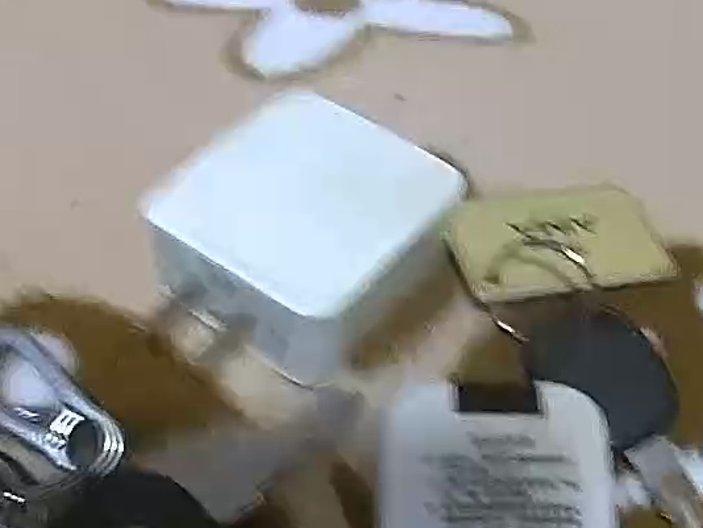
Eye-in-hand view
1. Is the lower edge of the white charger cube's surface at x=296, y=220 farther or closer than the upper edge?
closer
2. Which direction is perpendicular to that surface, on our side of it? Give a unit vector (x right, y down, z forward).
[0.07, -0.64, -0.76]
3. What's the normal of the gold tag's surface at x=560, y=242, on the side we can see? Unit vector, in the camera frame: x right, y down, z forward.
[0.04, -0.67, -0.74]
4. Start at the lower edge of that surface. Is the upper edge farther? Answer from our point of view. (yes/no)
yes
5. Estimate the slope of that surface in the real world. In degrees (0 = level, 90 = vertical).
2°
